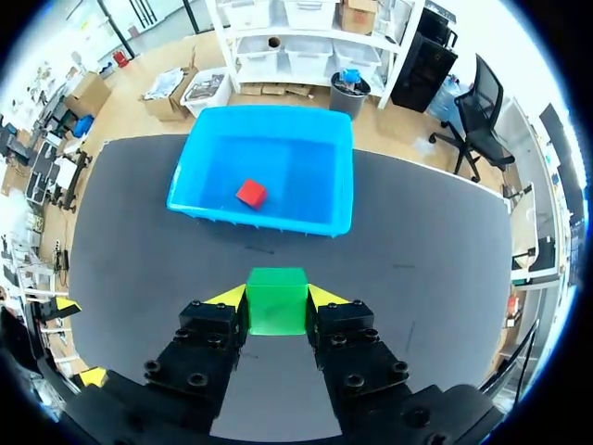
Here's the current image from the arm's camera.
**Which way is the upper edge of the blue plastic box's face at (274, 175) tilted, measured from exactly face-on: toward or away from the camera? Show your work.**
Normal (right, down, forward): [-0.01, -0.18, -0.98]
Result: Away.

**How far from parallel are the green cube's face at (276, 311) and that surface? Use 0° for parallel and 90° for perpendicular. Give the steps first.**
Normal (right, down, forward): [0.10, 0.04, -0.99]
Other normal: [-0.01, -0.18, -0.98]
Result: 14°.

